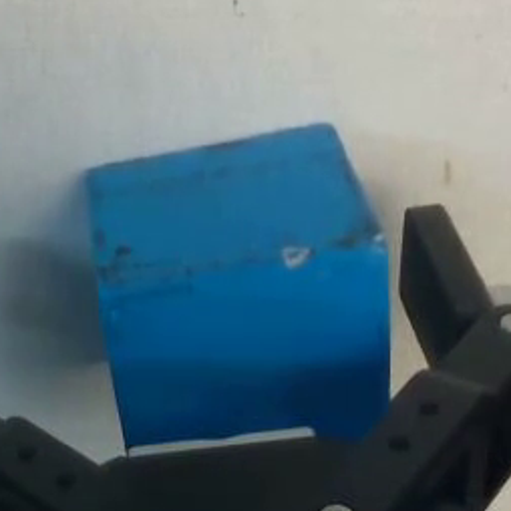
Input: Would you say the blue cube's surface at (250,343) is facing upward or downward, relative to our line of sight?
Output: downward
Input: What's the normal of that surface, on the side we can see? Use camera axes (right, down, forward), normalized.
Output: x=0.14, y=0.47, z=-0.87
